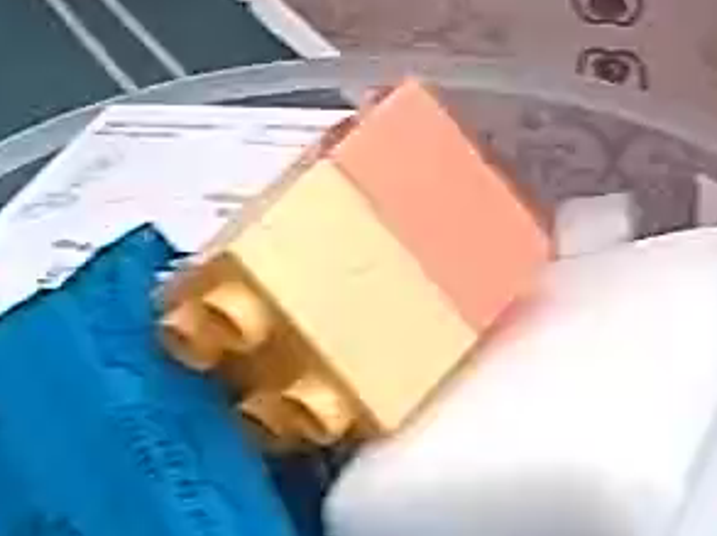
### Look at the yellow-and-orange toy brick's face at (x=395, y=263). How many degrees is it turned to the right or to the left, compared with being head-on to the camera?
29 deg right

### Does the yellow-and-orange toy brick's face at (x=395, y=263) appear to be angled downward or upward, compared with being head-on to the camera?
up

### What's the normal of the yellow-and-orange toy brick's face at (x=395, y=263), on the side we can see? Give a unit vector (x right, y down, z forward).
(0.45, -0.21, -0.86)

